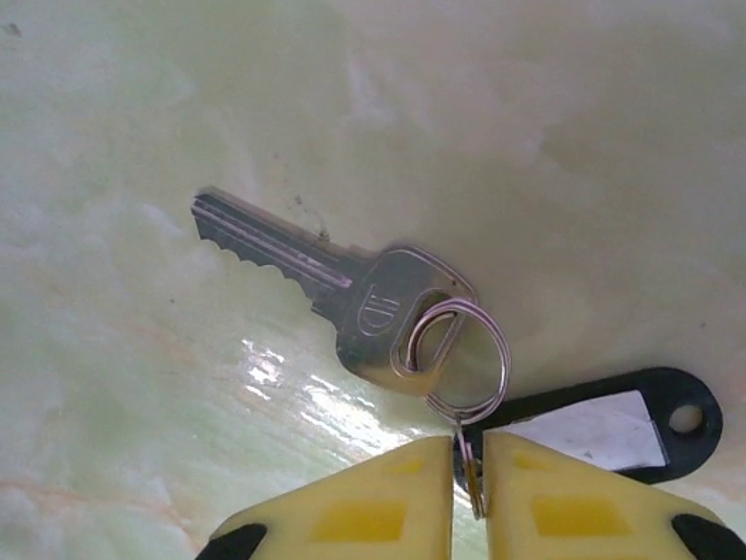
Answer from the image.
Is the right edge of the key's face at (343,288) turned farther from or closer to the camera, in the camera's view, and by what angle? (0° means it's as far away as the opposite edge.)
18 degrees closer

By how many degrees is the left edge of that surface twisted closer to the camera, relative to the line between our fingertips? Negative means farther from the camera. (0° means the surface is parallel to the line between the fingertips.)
-6

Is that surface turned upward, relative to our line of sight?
no

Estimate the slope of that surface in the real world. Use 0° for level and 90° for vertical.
1 degree

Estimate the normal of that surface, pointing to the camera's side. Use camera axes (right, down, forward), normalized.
[-0.25, 0.28, -0.93]

